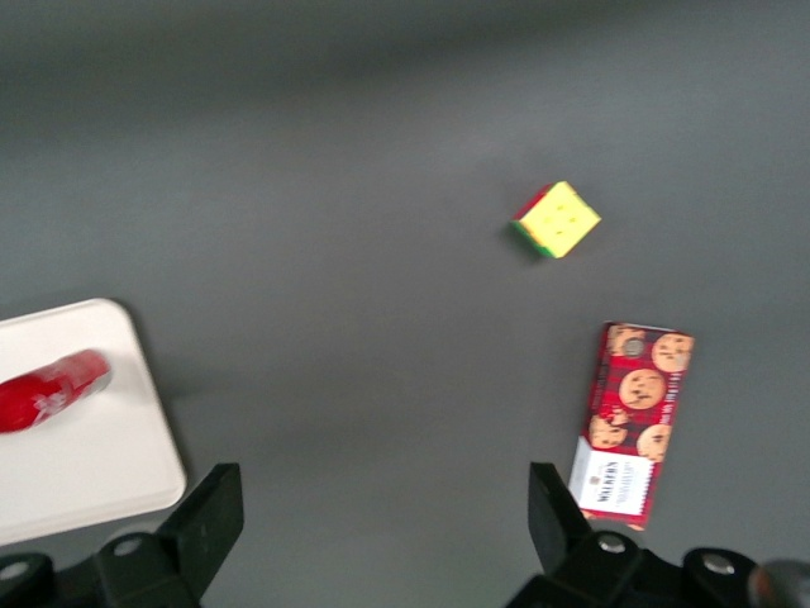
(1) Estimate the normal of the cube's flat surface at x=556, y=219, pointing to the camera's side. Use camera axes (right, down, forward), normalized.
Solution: x=-0.03, y=0.15, z=-0.99
